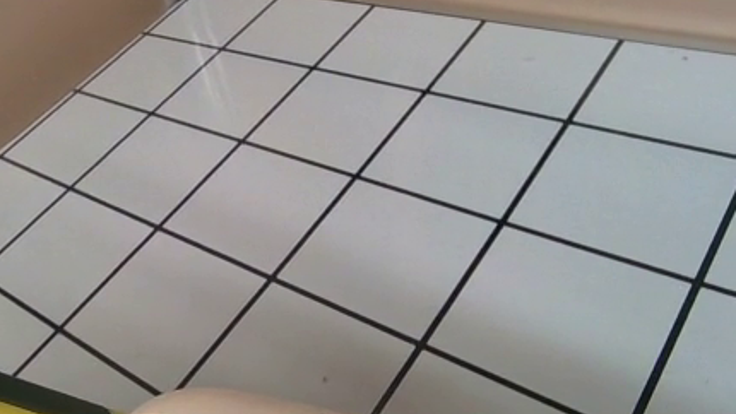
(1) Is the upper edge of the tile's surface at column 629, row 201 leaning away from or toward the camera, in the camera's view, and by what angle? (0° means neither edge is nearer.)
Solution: 45° away from the camera
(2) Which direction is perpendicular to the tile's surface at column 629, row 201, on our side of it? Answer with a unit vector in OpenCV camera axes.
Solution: x=-0.09, y=-0.70, z=-0.71
